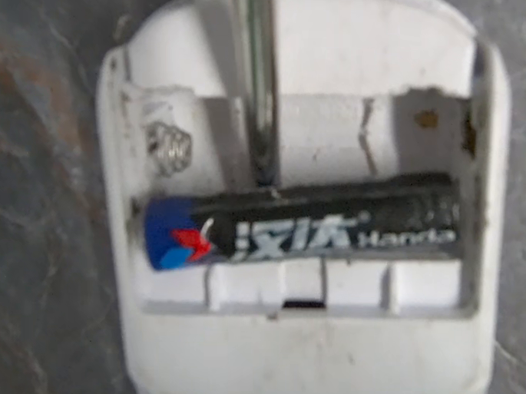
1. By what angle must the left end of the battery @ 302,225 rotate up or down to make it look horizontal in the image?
turn it 4 deg up
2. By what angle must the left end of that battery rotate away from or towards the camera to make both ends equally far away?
turn it 2 deg towards the camera
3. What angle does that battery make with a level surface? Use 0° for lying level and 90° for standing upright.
6 deg
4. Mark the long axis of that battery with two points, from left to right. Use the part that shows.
142,237 and 460,212
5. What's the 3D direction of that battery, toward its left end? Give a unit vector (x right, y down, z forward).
(-0.99, 0.07, 0.11)
